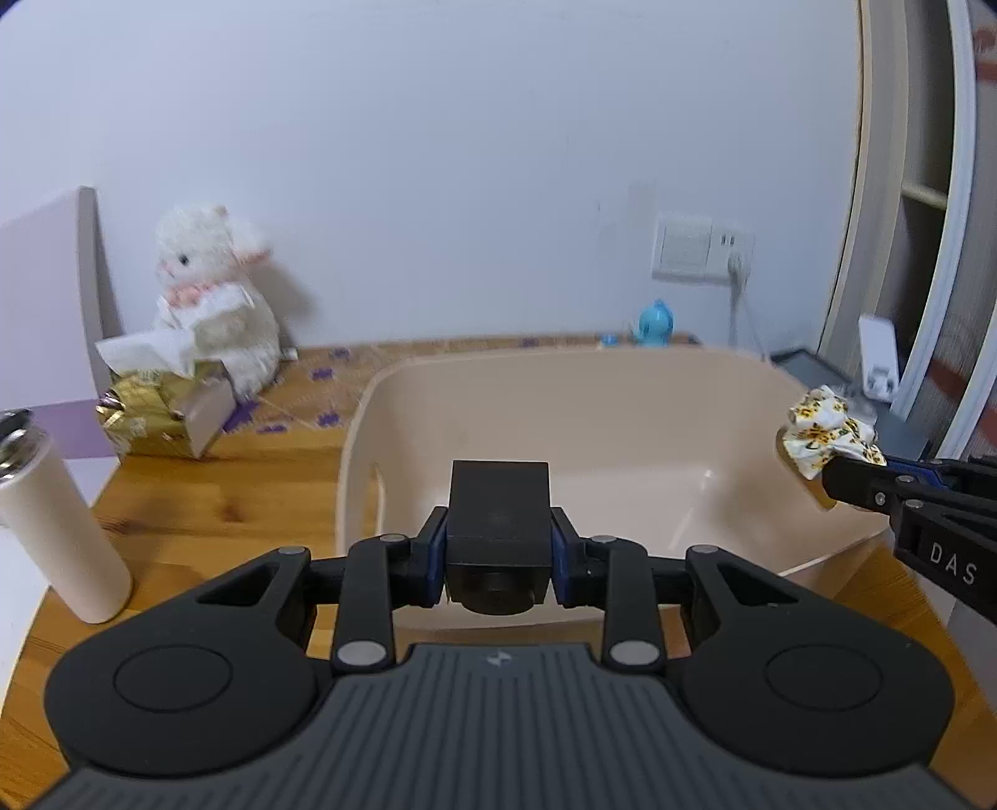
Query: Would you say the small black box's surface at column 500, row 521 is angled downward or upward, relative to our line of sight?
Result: upward
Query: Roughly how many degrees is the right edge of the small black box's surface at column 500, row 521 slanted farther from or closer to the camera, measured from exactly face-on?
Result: farther from the camera by 1°
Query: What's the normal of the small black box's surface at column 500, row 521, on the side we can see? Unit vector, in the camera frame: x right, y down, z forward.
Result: (0.01, -0.75, -0.66)
